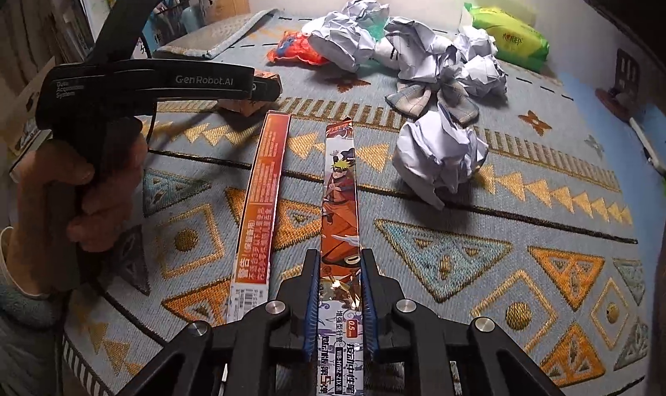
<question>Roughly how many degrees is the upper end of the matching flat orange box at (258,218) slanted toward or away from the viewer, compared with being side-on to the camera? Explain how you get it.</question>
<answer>Ends: upper (281,112); lower (244,325)
Axis, lower to upper (right, down, forward): [0.01, -0.83, 0.56]
Result: Away from the viewer by 34 degrees</answer>
